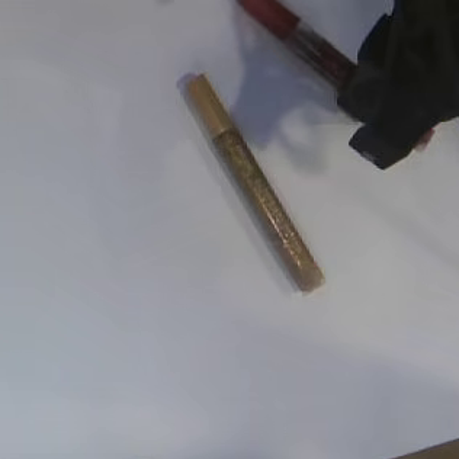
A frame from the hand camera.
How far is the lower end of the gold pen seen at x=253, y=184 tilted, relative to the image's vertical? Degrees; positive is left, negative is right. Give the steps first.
Ends: lower x=316, y=288; upper x=191, y=79
Result: -31
